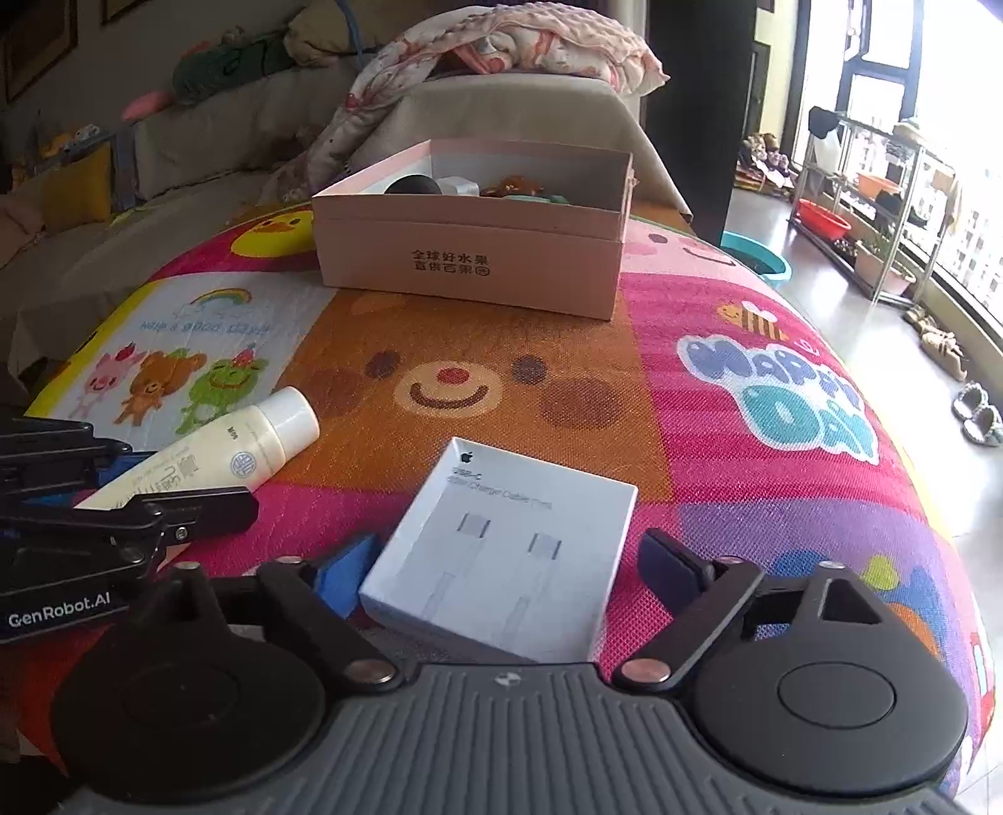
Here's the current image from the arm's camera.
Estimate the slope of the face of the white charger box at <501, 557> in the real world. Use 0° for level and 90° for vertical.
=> 2°
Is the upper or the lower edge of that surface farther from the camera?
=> Upper
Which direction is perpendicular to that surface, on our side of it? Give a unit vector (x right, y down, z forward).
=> [-0.03, -0.72, -0.69]
